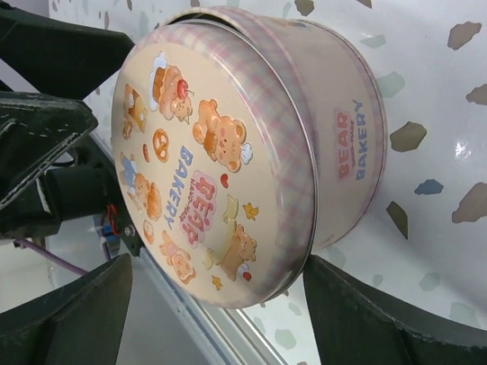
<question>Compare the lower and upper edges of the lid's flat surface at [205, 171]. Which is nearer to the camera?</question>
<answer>upper</answer>
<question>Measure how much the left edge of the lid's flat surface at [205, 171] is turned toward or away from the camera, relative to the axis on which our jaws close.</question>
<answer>44 degrees away</answer>
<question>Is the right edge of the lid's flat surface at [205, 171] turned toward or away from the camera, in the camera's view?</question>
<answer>toward</answer>
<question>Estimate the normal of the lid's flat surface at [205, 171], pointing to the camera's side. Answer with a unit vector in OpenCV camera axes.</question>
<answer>(-0.66, 0.26, -0.71)</answer>
